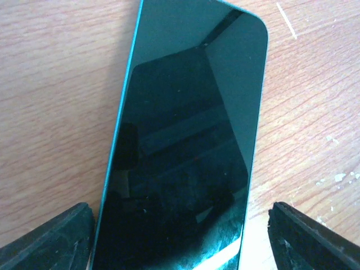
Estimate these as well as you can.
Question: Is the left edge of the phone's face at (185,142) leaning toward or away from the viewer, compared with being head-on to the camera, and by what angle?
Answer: 19° toward

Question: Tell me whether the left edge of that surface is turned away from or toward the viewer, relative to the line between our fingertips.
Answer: toward

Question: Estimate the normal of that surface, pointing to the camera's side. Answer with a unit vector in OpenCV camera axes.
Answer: x=0.31, y=-0.05, z=-0.95

